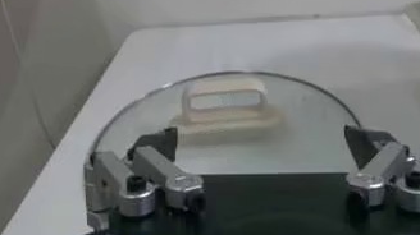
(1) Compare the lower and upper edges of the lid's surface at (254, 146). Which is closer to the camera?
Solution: Lower
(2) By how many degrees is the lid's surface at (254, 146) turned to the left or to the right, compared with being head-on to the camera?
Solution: 5 degrees left
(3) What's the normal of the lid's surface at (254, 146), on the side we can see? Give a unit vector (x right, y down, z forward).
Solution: x=-0.10, y=-0.82, z=-0.57
